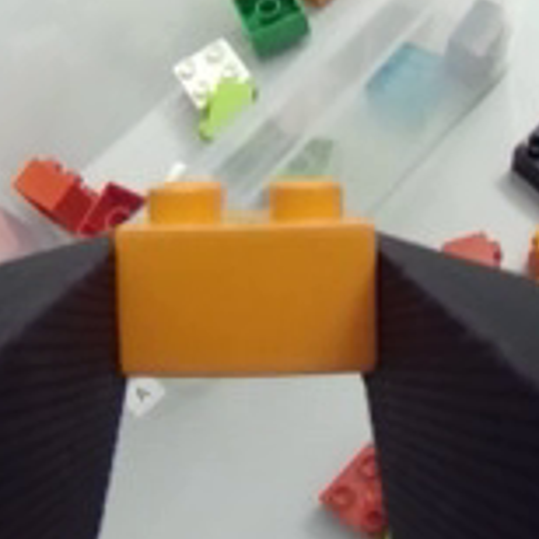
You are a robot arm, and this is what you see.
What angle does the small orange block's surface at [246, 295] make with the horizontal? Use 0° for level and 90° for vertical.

34 degrees

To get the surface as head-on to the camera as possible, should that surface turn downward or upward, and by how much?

turn it upward by 13 degrees

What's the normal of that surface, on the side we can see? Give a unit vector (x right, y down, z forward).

(0.01, 0.20, -0.98)

